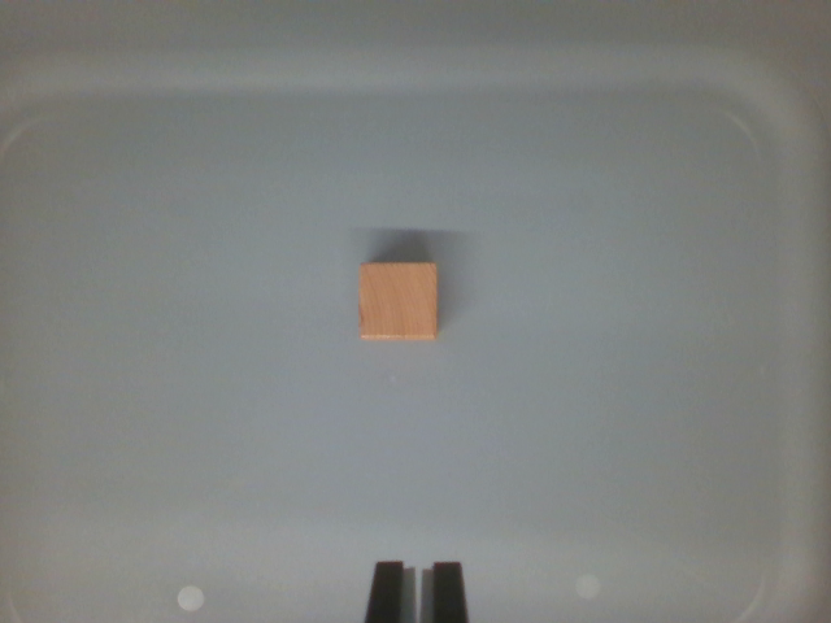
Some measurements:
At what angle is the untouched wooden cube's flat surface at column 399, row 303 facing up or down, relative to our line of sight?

0 degrees

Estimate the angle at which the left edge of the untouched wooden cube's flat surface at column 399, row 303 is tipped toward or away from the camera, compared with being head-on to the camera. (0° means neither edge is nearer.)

1 degree away from the camera

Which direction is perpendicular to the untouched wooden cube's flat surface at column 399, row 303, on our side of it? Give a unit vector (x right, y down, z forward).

(0.00, 0.01, -1.00)

